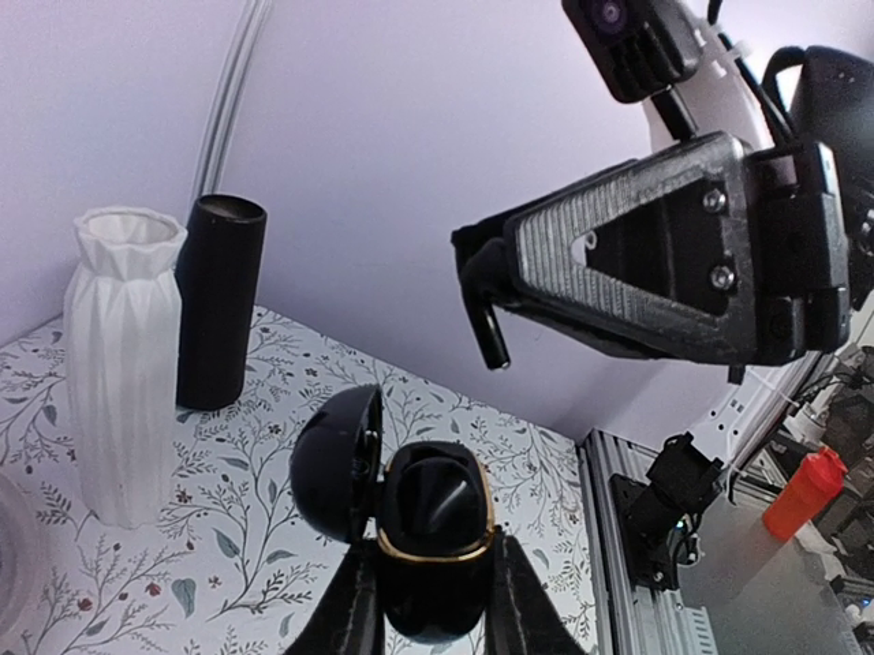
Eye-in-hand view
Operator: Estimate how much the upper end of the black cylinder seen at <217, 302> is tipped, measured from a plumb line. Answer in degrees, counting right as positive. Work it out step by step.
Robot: Ends: upper <231, 196>; lower <211, 409>
Axis, lower to upper (right, down, forward): (0.28, -0.88, -0.39)
Up: (0.36, -0.84, -0.40)
Result: -4
